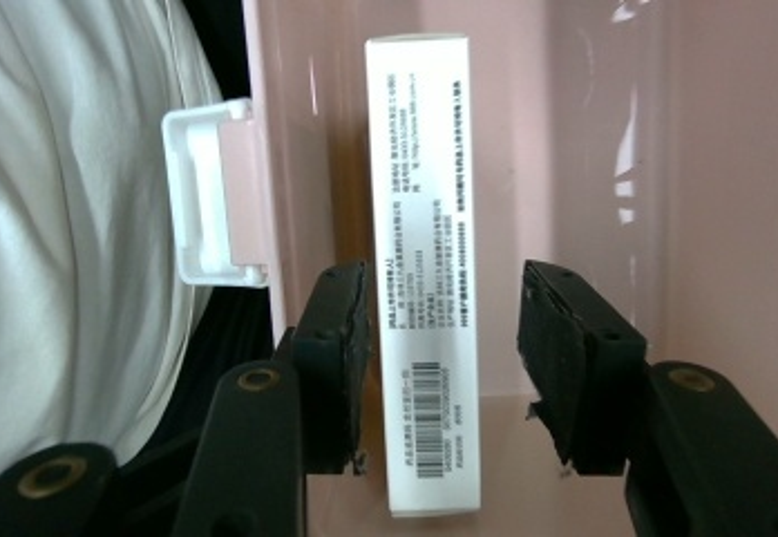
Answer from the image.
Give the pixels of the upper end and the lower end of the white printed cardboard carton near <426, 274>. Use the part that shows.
<422, 35> and <429, 518>

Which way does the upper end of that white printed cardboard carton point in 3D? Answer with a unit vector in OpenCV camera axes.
[-0.02, -0.99, -0.13]

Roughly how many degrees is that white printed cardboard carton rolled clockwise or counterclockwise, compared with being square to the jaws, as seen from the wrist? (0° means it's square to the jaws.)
Counterclockwise by 2°

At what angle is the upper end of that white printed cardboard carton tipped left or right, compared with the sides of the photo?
Left by 1°

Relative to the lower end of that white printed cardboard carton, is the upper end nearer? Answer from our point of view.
Yes

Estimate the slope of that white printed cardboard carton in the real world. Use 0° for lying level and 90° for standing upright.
0°

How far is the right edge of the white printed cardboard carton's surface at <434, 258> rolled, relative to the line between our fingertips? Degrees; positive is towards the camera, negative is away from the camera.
1

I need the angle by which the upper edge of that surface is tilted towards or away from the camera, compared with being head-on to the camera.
Towards by 6°

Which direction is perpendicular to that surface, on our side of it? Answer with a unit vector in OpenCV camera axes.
[-0.04, 0.12, -0.99]

